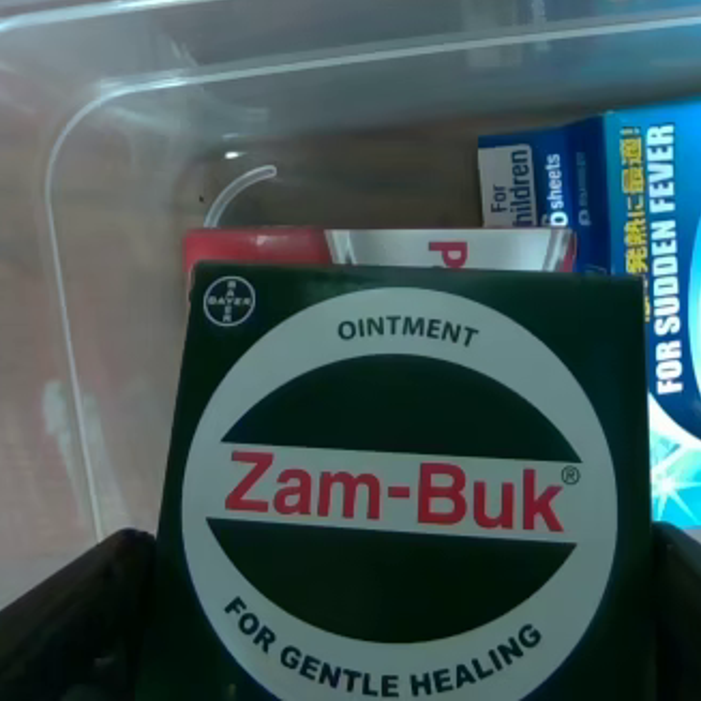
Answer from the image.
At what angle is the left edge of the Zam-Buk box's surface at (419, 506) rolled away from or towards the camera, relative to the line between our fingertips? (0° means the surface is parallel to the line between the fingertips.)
4 degrees away from the camera
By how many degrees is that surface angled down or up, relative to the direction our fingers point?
42 degrees up
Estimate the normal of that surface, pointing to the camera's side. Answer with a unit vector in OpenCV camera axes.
x=-0.10, y=-0.22, z=-0.97
